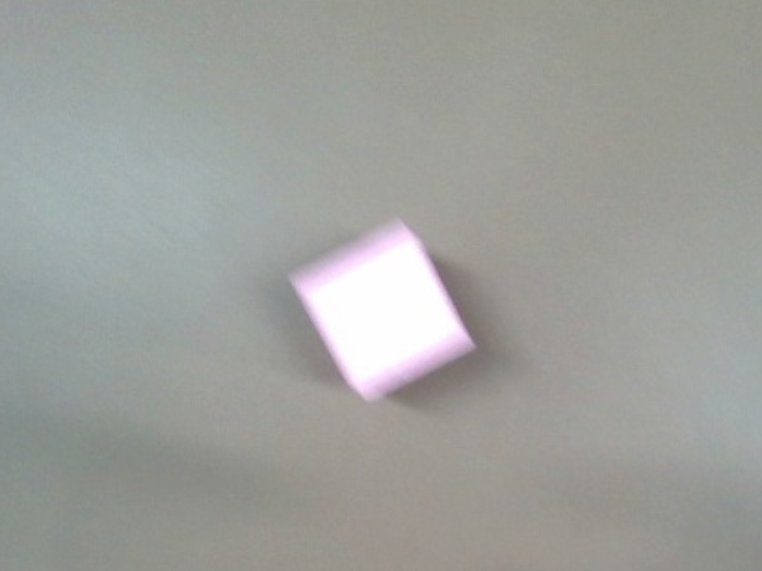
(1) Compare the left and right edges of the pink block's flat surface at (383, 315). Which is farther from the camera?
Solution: Left
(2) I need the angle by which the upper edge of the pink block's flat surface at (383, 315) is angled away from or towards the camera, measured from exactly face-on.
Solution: 4 degrees away
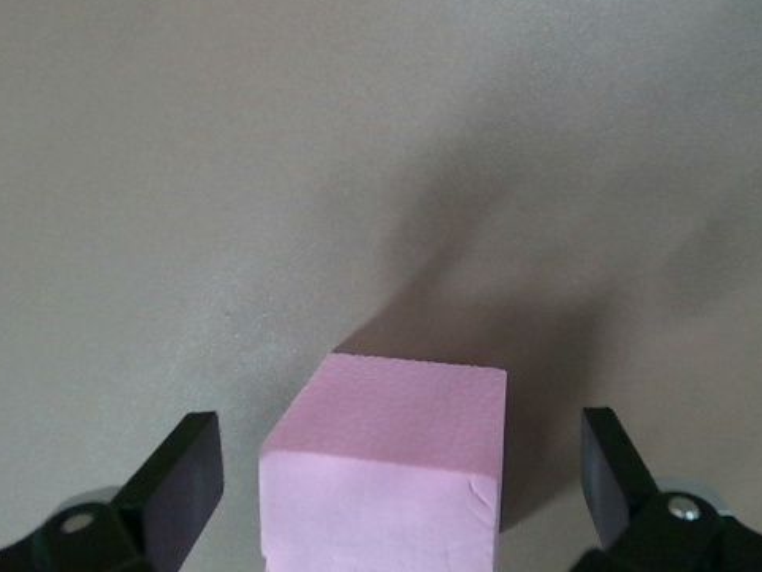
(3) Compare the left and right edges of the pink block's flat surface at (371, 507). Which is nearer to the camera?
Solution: Right
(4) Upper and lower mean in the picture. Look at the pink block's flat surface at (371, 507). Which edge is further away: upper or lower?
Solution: Lower
